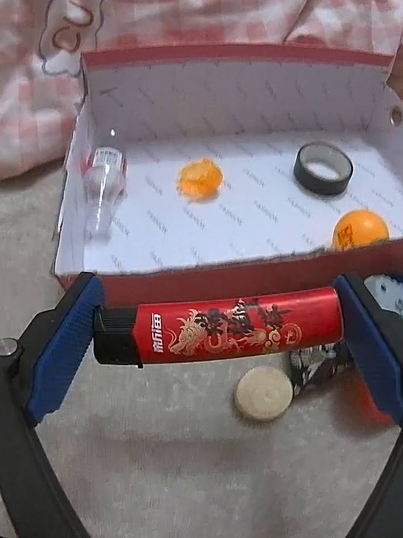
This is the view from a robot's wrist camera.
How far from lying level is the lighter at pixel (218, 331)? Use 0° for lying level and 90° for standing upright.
6 degrees

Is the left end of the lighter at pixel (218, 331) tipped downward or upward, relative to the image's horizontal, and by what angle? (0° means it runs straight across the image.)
Down by 7 degrees

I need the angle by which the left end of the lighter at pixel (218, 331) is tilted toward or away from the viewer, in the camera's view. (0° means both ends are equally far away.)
0 degrees

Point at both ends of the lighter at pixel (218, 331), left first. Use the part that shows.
(93, 340) and (342, 308)

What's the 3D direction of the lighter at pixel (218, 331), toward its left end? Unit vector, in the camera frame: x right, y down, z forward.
x=-0.99, y=0.12, z=0.02

